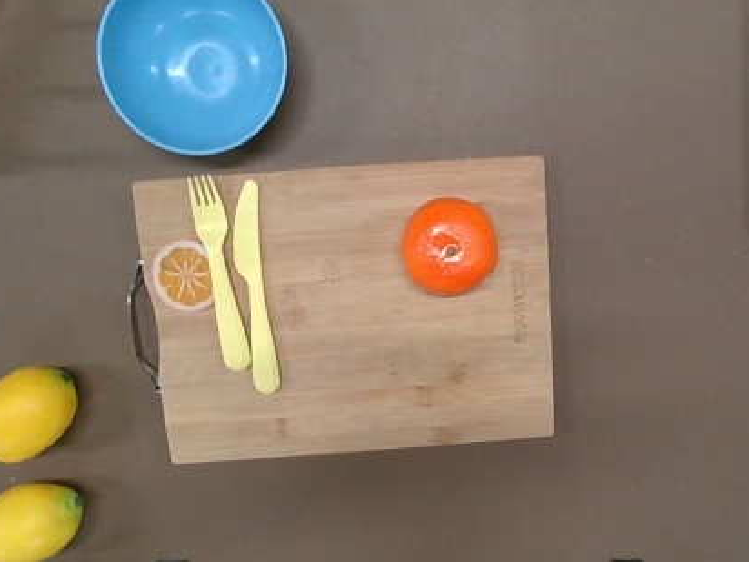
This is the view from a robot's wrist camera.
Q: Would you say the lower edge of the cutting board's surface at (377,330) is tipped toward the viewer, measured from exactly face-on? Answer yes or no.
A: no
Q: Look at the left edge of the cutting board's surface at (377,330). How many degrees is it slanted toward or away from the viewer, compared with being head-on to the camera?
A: 3 deg away from the viewer
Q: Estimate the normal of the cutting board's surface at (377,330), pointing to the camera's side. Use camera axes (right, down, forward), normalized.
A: (-0.06, 0.13, -0.99)
